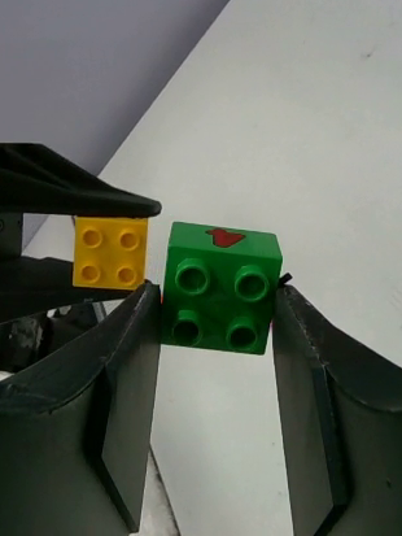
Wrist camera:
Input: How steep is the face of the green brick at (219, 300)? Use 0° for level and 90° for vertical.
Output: 58°
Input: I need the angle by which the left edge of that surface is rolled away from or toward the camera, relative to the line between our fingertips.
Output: Toward the camera by 1°
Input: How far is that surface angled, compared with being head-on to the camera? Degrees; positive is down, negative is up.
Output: 23
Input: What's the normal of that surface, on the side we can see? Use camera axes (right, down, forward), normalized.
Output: (-0.02, 0.32, -0.95)
